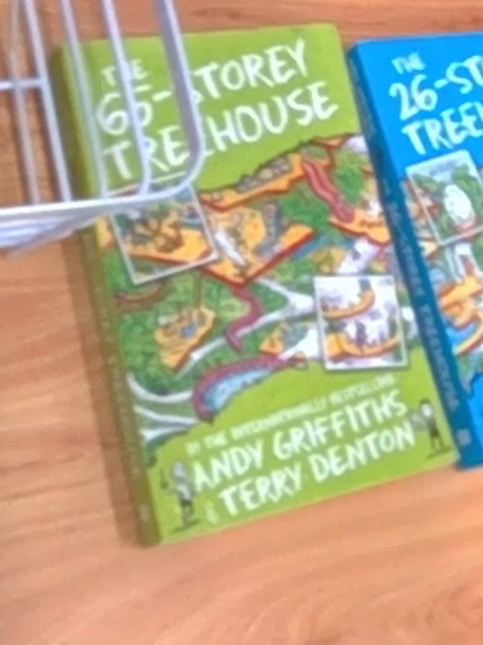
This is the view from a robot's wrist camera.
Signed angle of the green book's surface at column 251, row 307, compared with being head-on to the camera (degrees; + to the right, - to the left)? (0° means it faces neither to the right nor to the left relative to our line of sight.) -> 24
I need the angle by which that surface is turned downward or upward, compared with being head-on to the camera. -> 14° upward
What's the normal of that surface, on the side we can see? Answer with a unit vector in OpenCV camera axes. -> (0.39, -0.22, -0.90)
